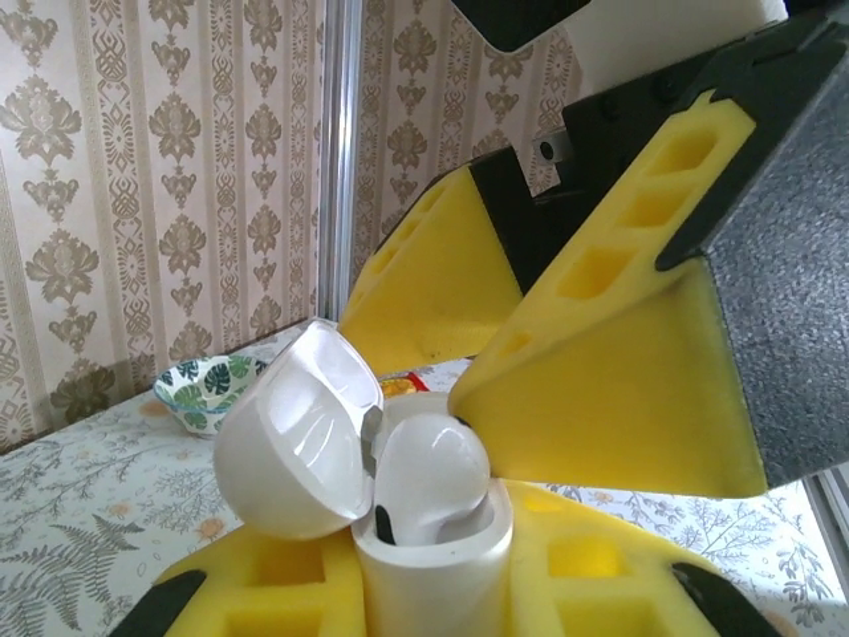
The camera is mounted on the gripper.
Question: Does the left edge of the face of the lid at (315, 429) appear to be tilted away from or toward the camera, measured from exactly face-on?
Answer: toward

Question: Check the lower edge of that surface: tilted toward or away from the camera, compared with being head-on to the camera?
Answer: toward

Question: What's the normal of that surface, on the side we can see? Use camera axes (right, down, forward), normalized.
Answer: (0.75, -0.64, -0.13)

